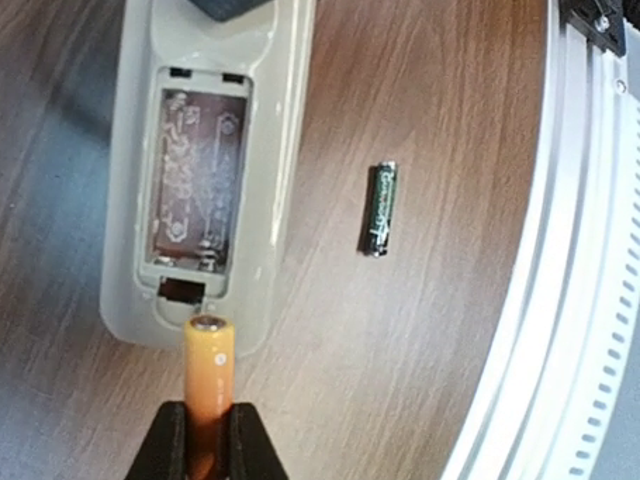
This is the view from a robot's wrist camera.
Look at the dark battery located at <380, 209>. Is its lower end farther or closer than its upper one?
closer
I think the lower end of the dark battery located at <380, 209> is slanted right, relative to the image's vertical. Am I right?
nope
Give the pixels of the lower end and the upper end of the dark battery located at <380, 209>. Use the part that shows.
<373, 256> and <387, 161>
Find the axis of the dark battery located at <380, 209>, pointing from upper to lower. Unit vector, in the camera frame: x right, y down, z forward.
x=-0.18, y=0.97, z=-0.14
